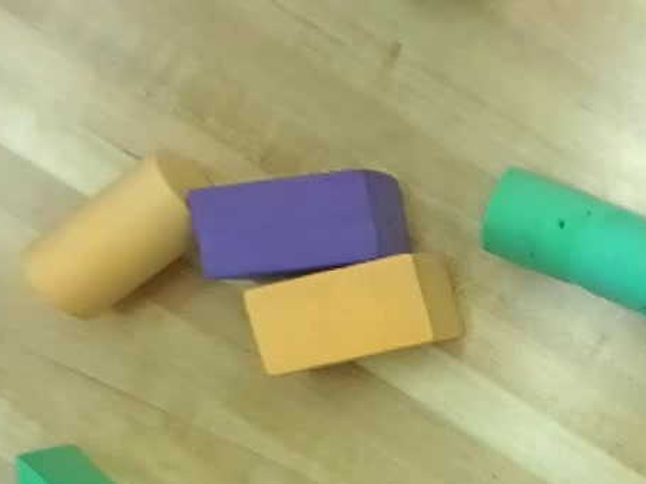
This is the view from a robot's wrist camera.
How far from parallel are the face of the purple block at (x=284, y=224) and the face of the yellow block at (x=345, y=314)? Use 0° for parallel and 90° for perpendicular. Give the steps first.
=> Normal (right, down, forward): (-0.39, -0.06, -0.92)
Other normal: (-0.41, 0.03, -0.91)
Result: 6°.
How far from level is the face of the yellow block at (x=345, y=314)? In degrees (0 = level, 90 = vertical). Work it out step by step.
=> Normal (right, down, forward): (-0.41, 0.03, -0.91)
Up: (-0.40, -0.06, -0.91)
Result: 5°.
